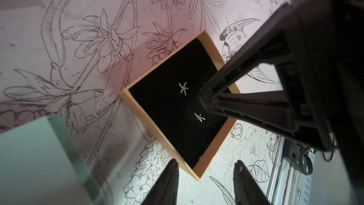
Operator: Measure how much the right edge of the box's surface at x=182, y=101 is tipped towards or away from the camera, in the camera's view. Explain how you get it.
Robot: Normal (right, down, forward): x=0.44, y=0.02, z=-0.90
Result: away from the camera by 26 degrees
